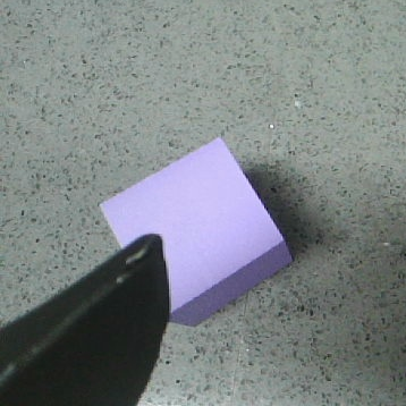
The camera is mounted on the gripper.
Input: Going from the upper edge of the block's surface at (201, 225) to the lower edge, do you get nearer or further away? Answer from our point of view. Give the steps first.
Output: Normal (right, down, forward): x=-0.19, y=-0.23, z=-0.95
Result: Nearer
